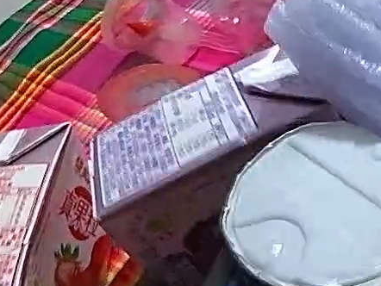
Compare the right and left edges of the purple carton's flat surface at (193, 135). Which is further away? left
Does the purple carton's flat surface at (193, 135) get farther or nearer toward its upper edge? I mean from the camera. farther
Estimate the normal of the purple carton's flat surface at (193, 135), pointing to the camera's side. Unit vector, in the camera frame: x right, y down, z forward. (-0.44, -0.64, -0.62)
